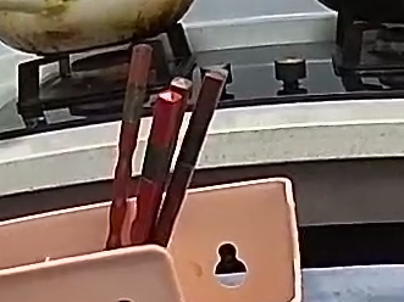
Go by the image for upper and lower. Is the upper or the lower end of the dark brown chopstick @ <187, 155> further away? Lower.
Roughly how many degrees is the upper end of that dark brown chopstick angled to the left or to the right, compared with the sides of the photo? 19 degrees right.
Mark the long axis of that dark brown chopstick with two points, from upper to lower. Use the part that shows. <219, 68> and <157, 244>
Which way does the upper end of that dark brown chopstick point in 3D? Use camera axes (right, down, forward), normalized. [0.29, -0.85, -0.44]
